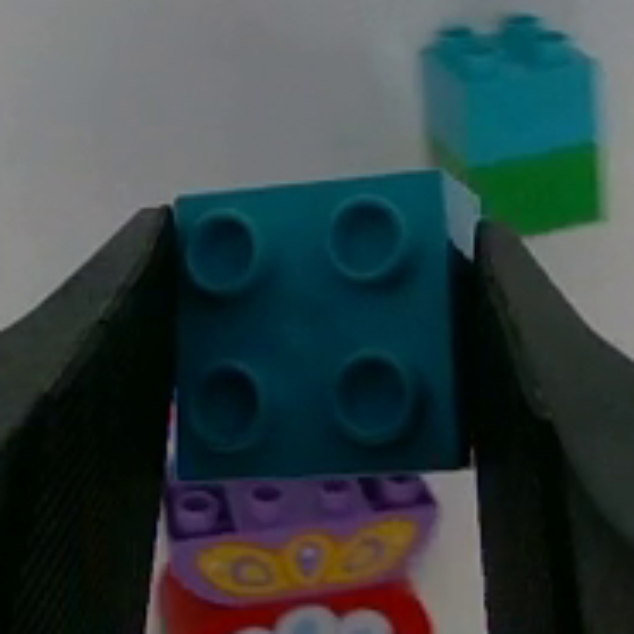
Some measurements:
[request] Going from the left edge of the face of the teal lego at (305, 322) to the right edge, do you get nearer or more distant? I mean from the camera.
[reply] Nearer.
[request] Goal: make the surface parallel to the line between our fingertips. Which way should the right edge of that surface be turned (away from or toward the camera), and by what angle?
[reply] Turn it 5 deg away from the camera.
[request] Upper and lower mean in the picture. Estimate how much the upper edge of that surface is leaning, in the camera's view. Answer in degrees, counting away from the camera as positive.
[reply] 4
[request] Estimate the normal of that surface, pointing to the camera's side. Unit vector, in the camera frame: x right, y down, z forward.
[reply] x=-0.14, y=-0.07, z=-0.99
